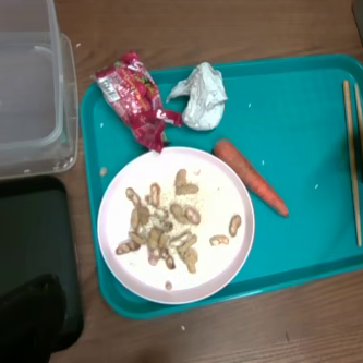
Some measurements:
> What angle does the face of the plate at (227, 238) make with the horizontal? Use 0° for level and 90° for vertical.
3°
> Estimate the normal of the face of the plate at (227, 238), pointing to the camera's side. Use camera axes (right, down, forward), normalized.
[0.04, -0.14, -0.99]
